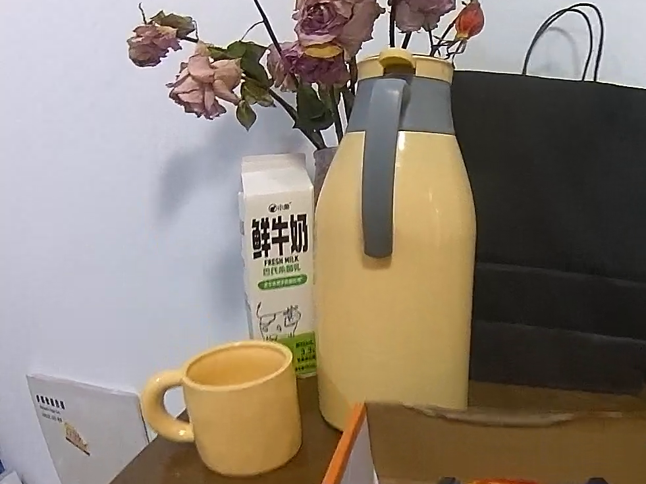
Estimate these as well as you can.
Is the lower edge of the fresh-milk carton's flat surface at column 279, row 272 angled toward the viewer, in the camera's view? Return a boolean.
False
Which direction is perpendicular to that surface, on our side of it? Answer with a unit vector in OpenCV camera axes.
[0.20, 0.13, -0.97]
